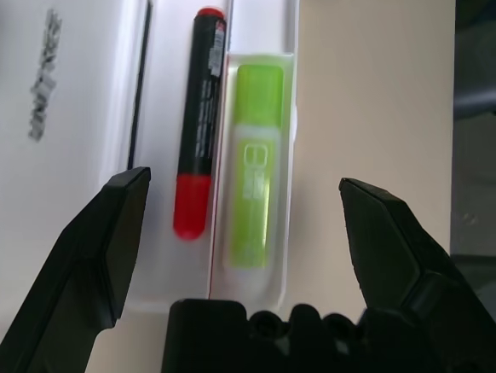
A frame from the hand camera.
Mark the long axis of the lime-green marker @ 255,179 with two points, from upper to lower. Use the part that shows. 265,65 and 245,293
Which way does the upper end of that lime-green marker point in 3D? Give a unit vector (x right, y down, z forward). x=0.09, y=-0.99, z=0.09
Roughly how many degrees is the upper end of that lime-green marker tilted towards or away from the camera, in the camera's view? 7 deg away
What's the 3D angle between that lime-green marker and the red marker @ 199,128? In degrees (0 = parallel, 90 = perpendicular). 1 deg
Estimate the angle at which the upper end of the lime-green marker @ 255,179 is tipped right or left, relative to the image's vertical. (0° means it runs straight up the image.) 5 deg right
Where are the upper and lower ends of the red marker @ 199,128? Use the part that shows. 214,8 and 185,240
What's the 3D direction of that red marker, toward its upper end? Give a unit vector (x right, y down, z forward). x=0.10, y=-0.99, z=0.09
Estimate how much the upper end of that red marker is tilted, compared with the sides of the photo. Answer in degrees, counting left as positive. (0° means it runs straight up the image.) -7
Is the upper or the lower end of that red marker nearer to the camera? lower
